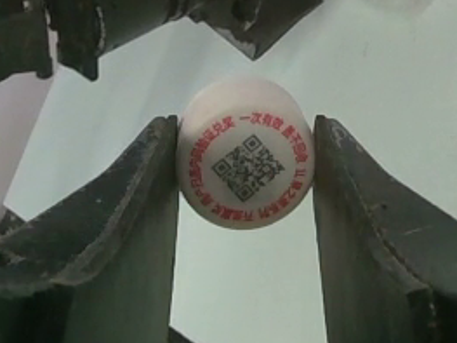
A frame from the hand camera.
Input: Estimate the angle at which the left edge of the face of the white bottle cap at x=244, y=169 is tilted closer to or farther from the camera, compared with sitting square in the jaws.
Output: Closer by 4 degrees.
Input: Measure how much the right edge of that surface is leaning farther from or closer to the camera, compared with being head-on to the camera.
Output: Farther by 3 degrees.
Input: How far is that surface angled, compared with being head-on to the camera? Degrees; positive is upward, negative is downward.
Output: -22
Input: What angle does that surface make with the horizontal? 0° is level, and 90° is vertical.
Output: 62 degrees.
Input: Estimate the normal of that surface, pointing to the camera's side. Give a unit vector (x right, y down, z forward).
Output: (0.03, 0.38, -0.92)
